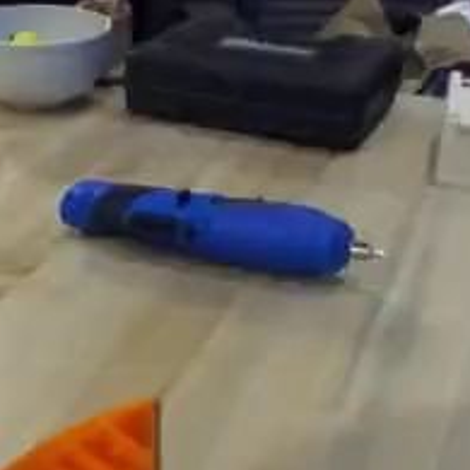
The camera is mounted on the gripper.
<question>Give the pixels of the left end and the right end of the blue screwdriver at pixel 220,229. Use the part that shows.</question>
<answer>61,202 and 382,255</answer>
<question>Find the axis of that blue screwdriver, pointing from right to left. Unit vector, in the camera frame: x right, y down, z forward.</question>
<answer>(-0.95, -0.16, 0.27)</answer>
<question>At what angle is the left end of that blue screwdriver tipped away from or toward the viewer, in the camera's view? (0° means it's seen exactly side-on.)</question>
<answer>17 degrees away</answer>
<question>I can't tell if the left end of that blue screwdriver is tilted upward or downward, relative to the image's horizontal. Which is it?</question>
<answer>Up</answer>
